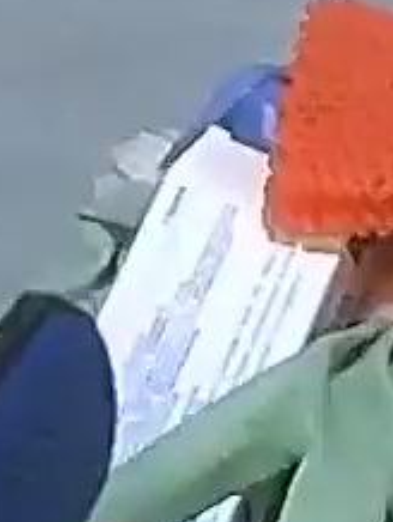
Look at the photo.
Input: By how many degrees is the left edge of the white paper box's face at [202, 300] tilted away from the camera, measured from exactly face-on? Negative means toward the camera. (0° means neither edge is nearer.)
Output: 8
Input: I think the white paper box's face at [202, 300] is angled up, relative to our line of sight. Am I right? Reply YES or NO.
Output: YES
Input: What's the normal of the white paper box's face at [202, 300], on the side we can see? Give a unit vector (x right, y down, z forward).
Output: x=-0.13, y=-0.34, z=-0.93
